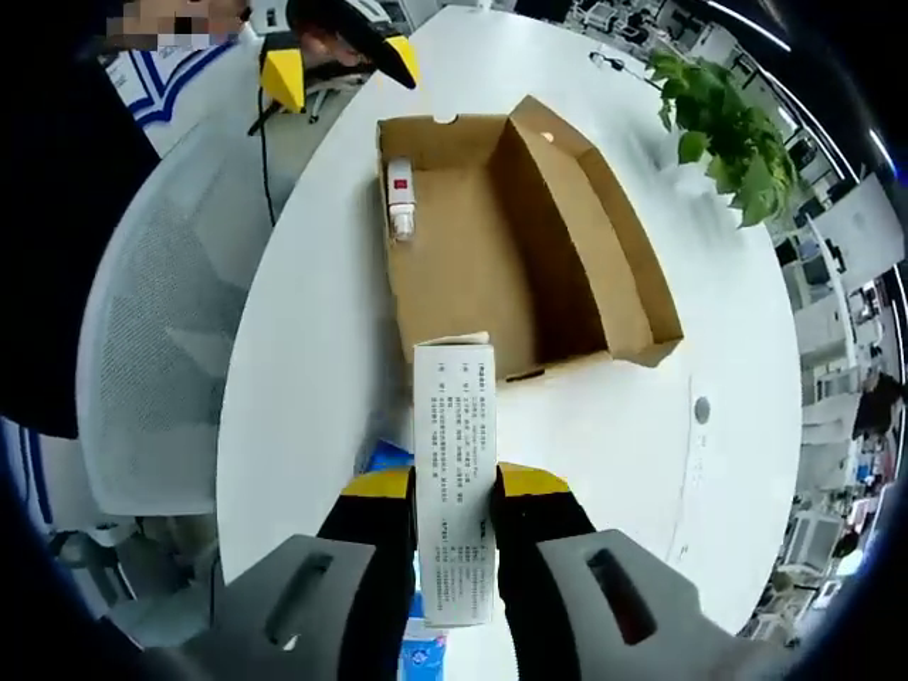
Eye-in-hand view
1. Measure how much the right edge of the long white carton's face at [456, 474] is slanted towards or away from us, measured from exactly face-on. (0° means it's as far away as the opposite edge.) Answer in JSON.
{"direction": "away", "degrees": 3}
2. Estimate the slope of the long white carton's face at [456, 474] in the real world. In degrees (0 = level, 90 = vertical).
4°
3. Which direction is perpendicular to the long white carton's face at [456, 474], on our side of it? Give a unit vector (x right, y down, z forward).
(0.04, -0.25, -0.97)
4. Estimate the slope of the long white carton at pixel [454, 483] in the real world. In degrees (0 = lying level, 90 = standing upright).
0°
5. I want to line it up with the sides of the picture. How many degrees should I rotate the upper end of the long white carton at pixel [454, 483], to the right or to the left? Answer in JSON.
{"turn": "right", "degrees": 3}
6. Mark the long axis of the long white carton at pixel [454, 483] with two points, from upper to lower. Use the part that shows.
[447, 334] and [463, 627]
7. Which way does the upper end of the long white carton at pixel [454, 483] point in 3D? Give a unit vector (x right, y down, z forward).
(-0.05, -0.97, 0.25)
